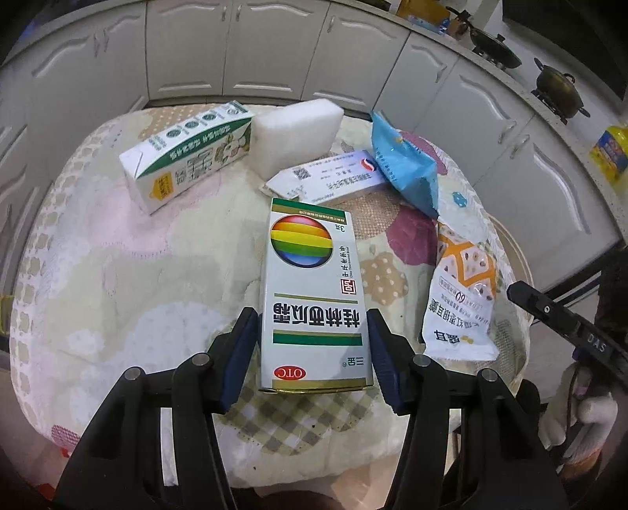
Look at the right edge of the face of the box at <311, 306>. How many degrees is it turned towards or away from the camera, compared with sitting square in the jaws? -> away by 16°
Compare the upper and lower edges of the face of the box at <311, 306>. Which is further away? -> upper
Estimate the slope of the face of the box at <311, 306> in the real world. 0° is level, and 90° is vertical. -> 4°
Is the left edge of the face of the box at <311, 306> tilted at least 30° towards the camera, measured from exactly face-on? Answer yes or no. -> no
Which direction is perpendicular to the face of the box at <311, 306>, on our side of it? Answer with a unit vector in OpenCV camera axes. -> (0.30, -0.52, -0.80)
